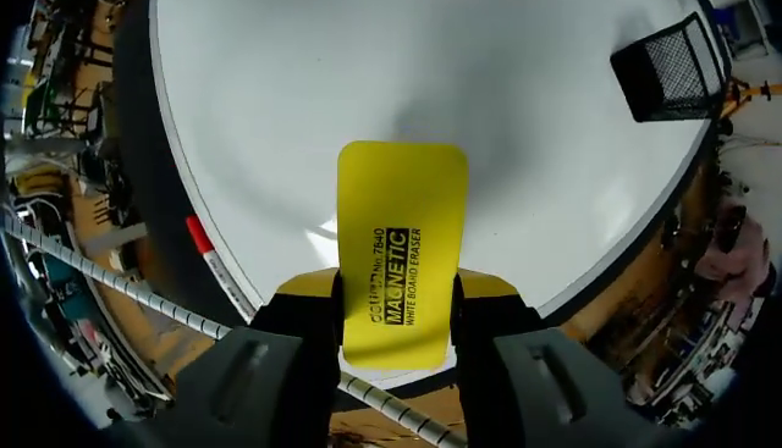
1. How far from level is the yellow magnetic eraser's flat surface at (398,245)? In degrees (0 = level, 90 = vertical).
6 degrees.
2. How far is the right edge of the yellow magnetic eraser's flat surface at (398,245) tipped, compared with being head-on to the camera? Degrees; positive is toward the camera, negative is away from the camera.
-1
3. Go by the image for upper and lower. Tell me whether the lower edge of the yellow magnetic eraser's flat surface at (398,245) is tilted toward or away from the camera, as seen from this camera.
Away from the camera.
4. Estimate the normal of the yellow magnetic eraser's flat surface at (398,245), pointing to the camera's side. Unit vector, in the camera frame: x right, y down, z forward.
x=-0.01, y=0.20, z=-0.98
